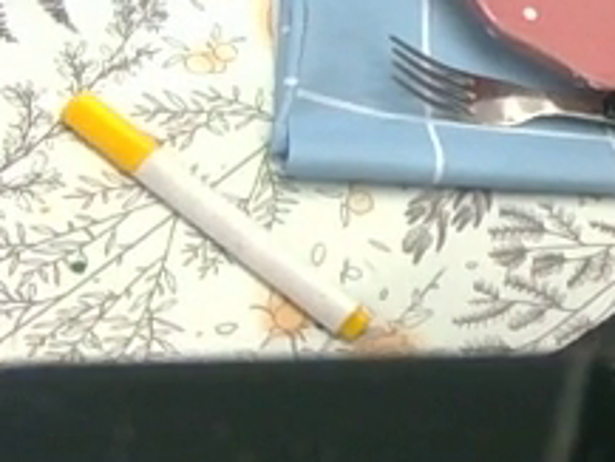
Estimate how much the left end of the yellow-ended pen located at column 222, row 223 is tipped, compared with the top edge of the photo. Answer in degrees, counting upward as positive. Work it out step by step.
Ends: left column 71, row 101; right column 360, row 334
Result: 39
